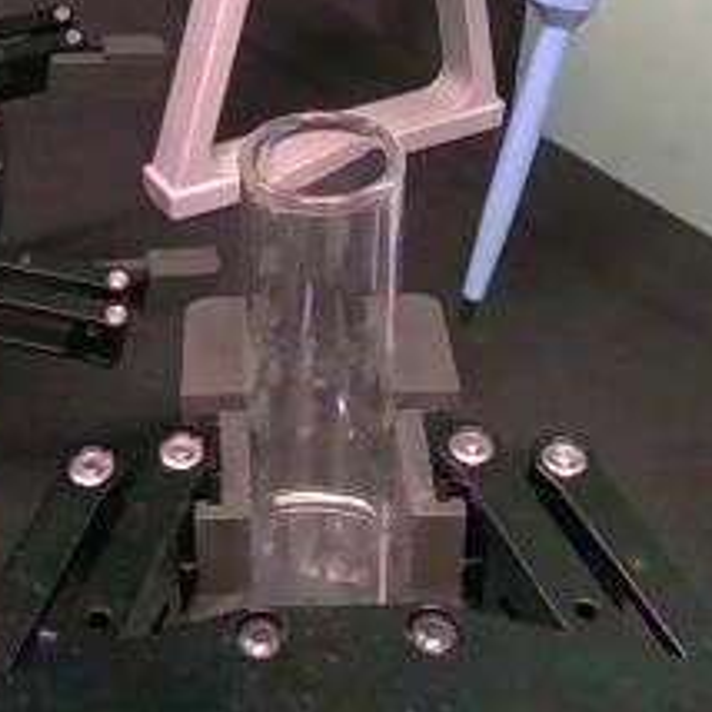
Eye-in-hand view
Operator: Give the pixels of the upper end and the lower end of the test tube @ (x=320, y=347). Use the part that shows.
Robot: (x=317, y=114) and (x=324, y=604)
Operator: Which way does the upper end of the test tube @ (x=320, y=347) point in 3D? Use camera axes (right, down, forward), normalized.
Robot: (0.01, -0.86, -0.52)
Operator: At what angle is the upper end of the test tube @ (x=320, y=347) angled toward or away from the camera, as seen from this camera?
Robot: toward the camera by 32 degrees
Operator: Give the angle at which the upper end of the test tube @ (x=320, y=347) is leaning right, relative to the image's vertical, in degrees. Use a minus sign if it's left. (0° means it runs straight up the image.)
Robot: -1
